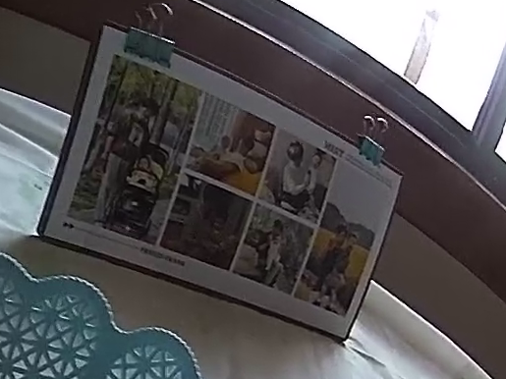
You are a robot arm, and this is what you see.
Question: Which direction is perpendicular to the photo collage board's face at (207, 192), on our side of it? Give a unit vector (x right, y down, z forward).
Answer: (0.53, 0.17, -0.83)

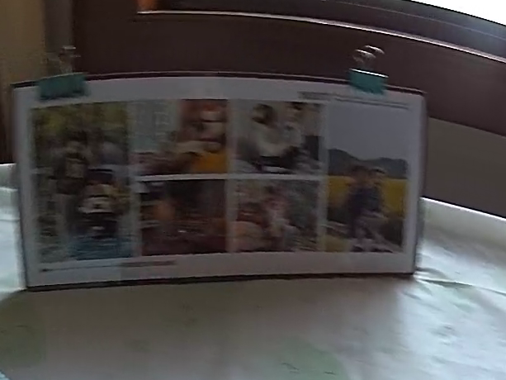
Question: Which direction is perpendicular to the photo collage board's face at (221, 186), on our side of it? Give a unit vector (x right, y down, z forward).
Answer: (0.21, 0.07, -0.98)

